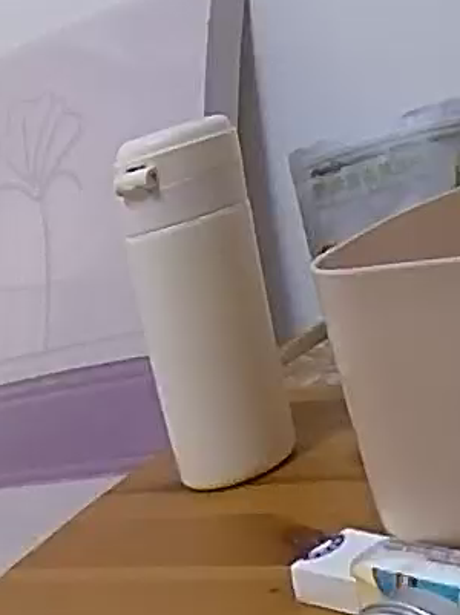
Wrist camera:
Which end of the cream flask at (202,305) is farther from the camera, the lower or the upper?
the lower end
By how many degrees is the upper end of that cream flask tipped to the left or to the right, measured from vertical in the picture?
to the left by 11°
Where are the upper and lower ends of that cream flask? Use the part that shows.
(173,126) and (242,484)
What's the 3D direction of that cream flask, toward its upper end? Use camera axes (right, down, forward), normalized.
[-0.23, -0.95, -0.21]
